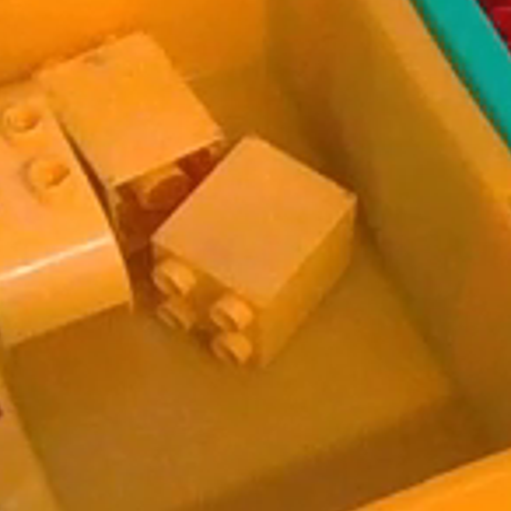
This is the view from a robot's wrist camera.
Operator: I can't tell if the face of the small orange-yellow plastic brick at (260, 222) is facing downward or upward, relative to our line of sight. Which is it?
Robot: up
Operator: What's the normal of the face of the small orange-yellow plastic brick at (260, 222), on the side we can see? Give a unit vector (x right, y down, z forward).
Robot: [0.01, -0.51, -0.86]
